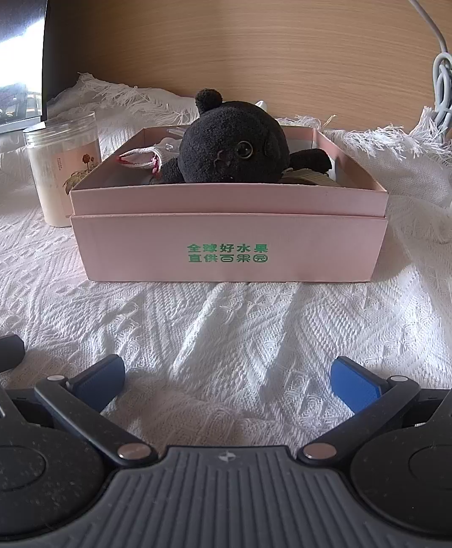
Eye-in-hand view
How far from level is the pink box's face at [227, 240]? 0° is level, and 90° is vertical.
87°.
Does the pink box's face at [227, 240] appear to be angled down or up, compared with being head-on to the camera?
Down.
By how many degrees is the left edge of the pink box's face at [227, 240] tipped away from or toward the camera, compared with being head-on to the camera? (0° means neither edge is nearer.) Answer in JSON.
{"direction": "none", "degrees": 0}
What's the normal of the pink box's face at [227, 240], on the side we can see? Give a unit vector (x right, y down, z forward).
(-0.01, 0.58, -0.81)
